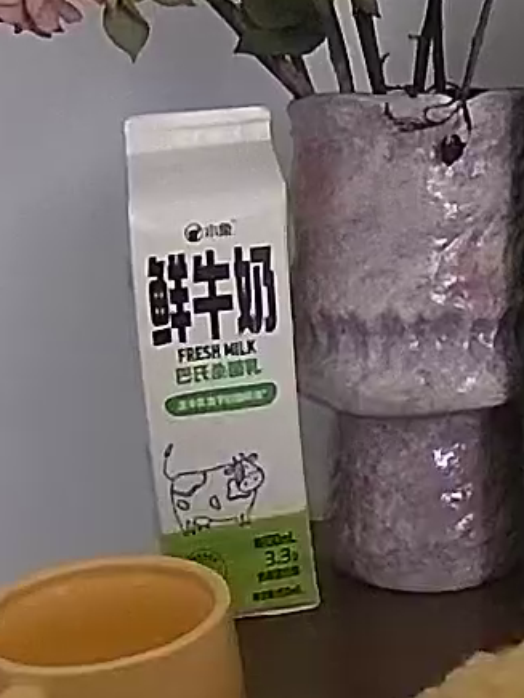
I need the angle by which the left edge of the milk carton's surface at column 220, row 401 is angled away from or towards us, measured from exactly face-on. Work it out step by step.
Normal (right, down, forward): (0.14, 0.16, -0.98)
Result: 6 degrees towards us
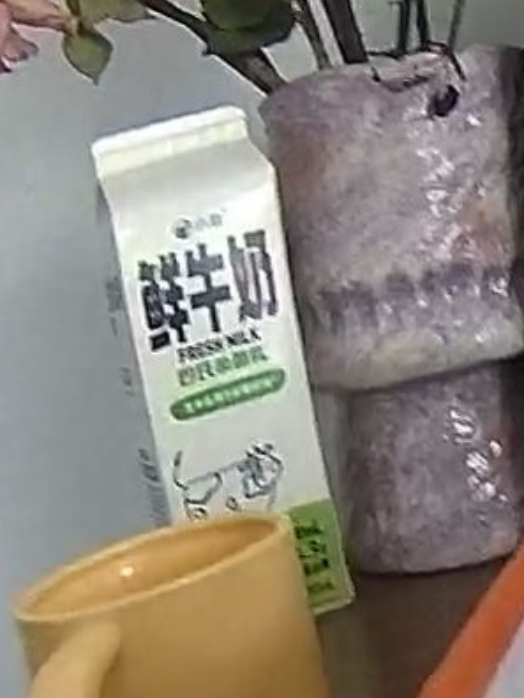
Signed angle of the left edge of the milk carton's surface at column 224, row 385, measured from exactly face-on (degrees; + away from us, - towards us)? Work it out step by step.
Normal (right, down, forward): (0.23, -0.01, -0.97)
Result: -12
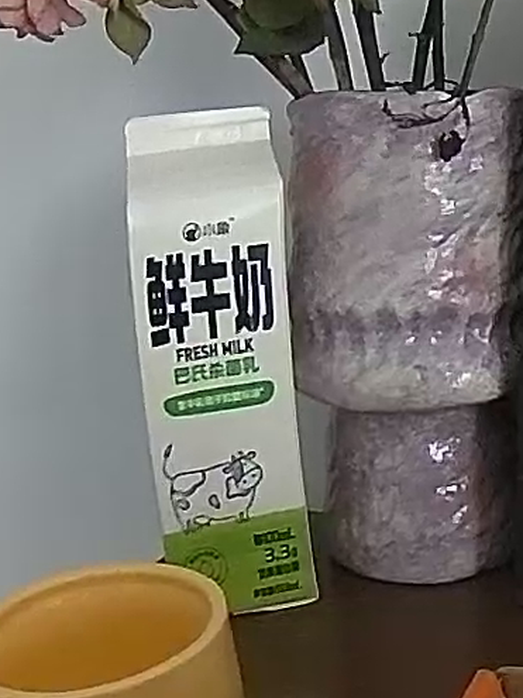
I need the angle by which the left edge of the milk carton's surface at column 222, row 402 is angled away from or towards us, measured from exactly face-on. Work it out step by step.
Normal (right, down, forward): (0.15, 0.17, -0.97)
Result: 7 degrees towards us
